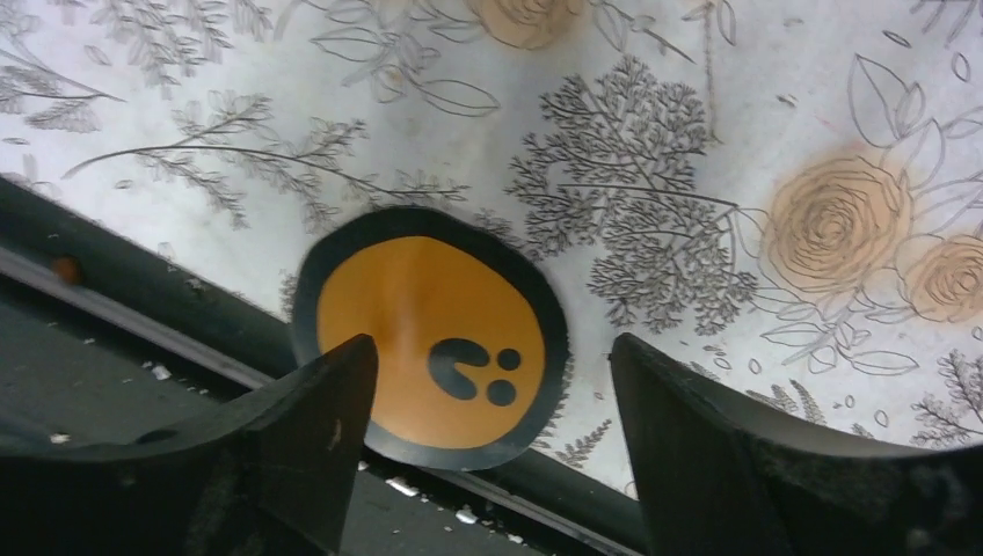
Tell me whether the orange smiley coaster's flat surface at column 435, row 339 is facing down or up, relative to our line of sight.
down
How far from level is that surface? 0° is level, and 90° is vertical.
1 deg
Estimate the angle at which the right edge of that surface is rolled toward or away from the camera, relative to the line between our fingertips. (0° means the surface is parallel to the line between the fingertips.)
1 deg toward
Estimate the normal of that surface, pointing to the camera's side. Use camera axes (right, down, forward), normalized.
(-0.04, 0.31, -0.95)
